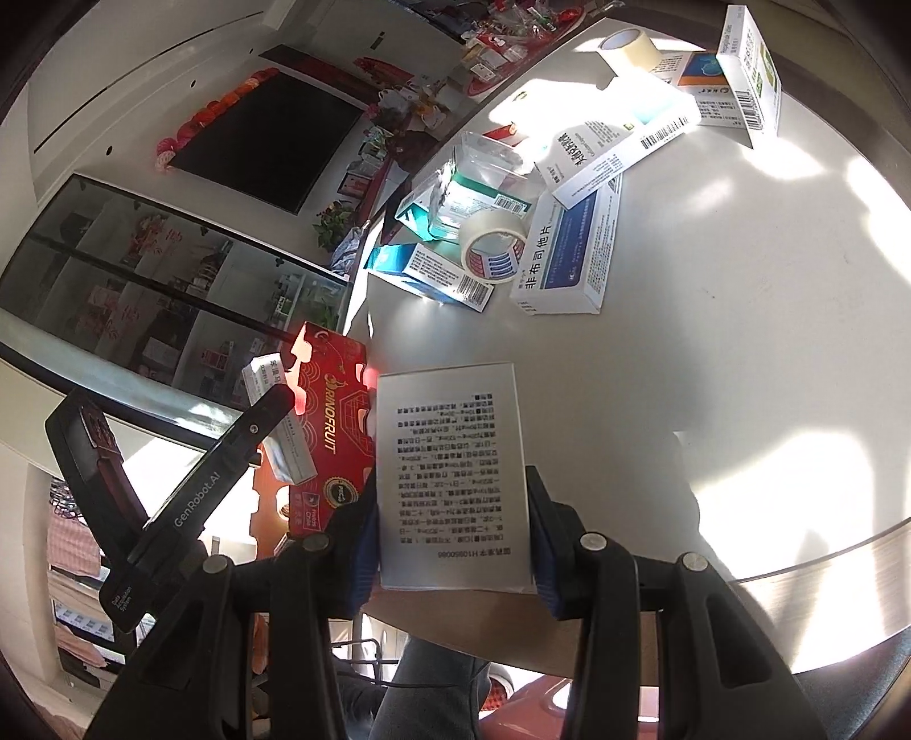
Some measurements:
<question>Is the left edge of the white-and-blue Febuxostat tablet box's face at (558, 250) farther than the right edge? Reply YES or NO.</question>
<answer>YES</answer>
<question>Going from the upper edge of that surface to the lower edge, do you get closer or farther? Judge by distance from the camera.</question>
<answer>Closer.</answer>
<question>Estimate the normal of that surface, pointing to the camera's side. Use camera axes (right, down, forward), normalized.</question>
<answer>[-0.76, -0.32, -0.56]</answer>
